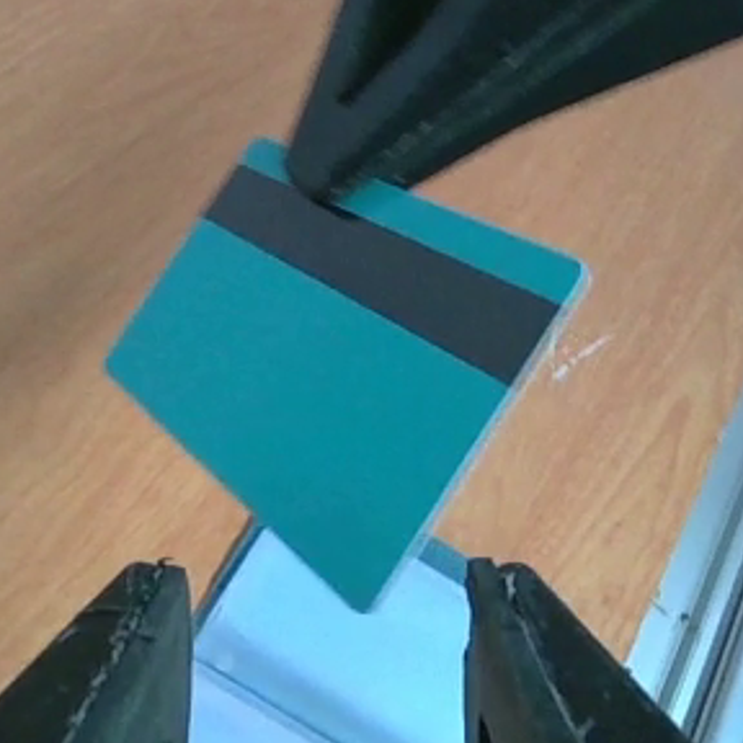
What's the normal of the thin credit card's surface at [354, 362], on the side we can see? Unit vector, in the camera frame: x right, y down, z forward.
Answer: (-0.57, -0.33, -0.75)
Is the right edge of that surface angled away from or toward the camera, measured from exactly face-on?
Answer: toward the camera
